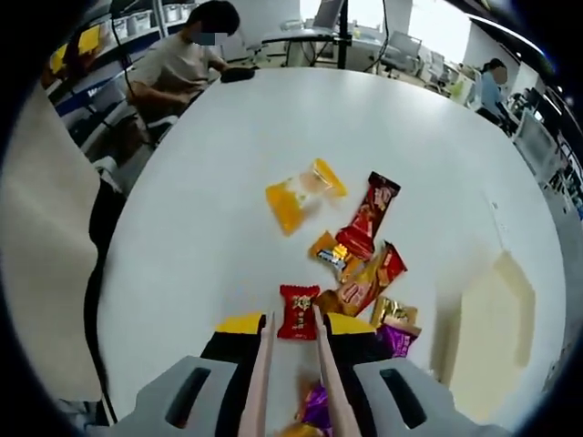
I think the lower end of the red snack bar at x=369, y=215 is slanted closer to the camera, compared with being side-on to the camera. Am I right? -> Yes.
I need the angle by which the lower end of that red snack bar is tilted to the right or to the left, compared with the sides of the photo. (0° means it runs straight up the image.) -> To the left by 27 degrees.
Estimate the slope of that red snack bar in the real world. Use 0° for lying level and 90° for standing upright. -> 4 degrees.
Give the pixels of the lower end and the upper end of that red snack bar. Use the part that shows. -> x=349, y=253 and x=387, y=177
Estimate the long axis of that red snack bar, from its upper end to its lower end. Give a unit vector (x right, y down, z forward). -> x=-0.56, y=0.75, z=-0.34
